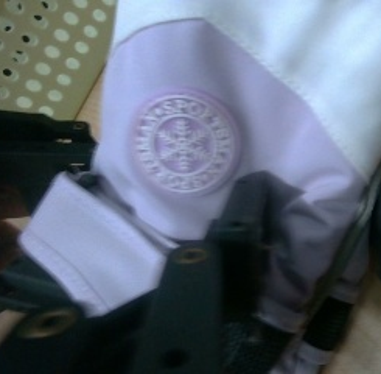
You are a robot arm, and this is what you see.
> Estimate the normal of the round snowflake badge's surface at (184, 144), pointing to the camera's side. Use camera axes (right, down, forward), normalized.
(-0.28, 0.20, -0.94)
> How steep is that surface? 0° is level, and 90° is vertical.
43 degrees.
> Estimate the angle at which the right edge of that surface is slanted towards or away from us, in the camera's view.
17 degrees towards.
